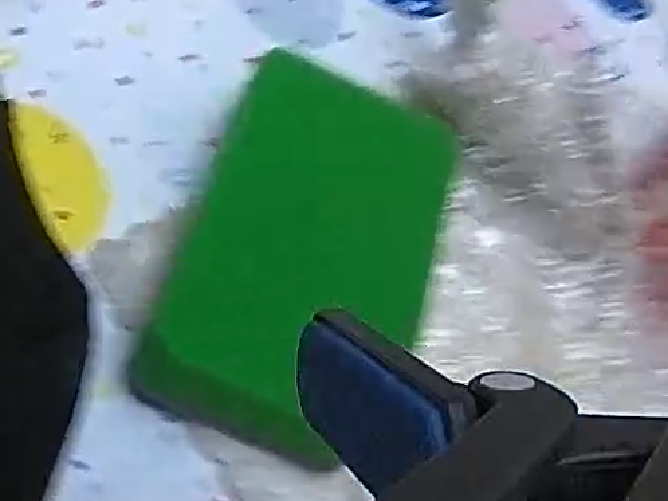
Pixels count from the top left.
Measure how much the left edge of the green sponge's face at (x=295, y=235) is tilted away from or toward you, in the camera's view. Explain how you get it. Normal (right, down, forward): (0.42, -0.43, -0.80)
Result: toward me by 26 degrees
